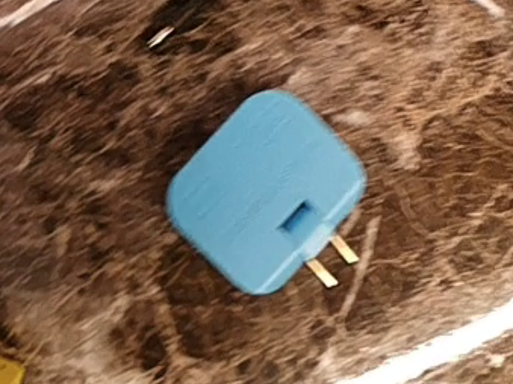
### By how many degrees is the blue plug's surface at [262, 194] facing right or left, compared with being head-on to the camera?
13° right

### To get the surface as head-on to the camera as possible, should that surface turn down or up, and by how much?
0°

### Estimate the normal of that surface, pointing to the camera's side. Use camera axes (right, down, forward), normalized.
[0.21, 0.00, -0.98]

